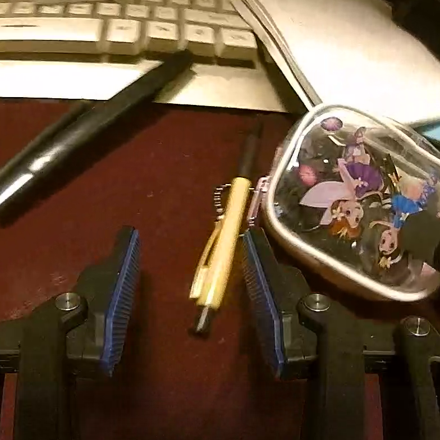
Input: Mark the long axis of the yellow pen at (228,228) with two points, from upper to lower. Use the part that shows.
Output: (258,120) and (193,334)
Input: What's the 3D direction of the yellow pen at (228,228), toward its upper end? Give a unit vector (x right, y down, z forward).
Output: x=0.26, y=-0.82, z=0.51
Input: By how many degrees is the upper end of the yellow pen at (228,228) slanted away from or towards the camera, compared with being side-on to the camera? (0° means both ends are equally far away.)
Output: Away from the camera by 34°
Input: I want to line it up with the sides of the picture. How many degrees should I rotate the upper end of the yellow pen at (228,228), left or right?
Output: Turn it left by 17°
